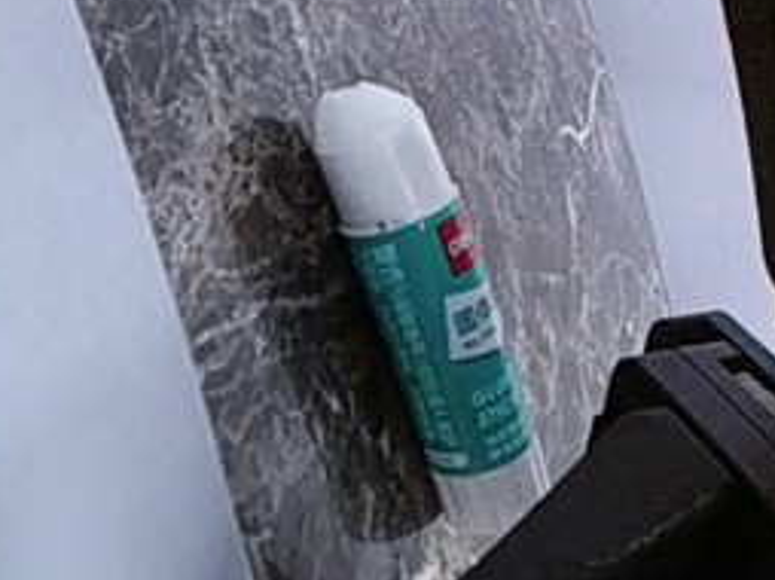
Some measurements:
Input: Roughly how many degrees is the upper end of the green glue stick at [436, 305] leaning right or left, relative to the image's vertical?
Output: 18 degrees left.
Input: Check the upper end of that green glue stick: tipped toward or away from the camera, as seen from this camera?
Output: Toward.
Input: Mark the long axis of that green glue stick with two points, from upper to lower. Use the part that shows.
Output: [353, 83] and [503, 532]
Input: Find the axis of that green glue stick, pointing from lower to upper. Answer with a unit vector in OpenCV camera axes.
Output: x=-0.32, y=-0.90, z=-0.30
